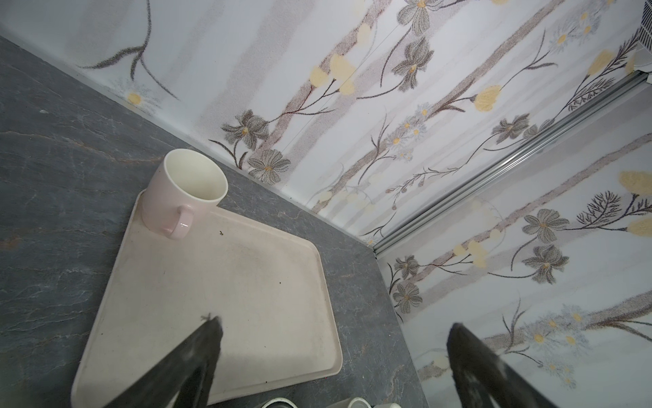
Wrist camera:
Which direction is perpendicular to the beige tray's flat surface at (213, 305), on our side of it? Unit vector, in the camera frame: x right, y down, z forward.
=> [0.73, -0.56, -0.40]
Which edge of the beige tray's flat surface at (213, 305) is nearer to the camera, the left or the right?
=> Left.
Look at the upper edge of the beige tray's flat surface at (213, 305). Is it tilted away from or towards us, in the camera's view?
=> Away.
